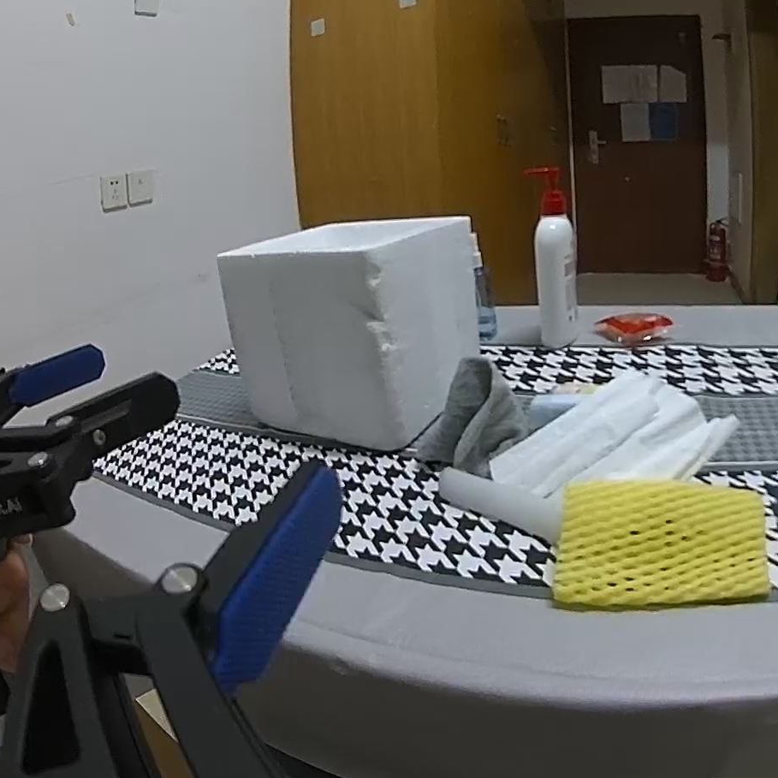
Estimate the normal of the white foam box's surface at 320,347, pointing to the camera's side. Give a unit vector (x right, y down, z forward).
(-0.51, 0.41, -0.75)
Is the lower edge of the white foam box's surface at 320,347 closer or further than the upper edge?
Further
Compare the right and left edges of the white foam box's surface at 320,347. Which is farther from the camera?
The left edge
